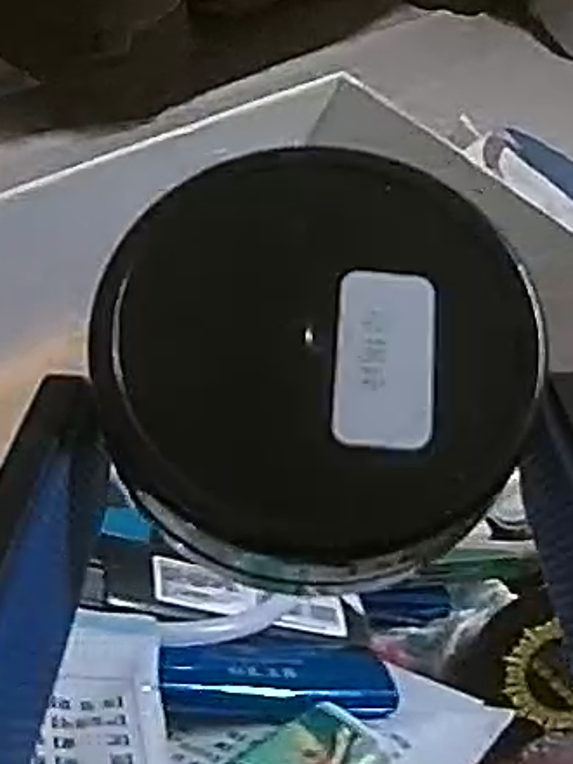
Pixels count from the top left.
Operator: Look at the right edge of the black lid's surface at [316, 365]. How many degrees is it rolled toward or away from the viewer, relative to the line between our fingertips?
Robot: away by 1°
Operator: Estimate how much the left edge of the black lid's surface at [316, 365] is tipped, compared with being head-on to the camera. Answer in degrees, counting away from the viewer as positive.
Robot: -3
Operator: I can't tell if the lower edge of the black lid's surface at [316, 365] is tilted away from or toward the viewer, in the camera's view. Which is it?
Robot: toward
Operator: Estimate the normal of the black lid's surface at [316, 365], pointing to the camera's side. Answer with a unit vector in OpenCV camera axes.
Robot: [0.02, -0.38, -0.92]
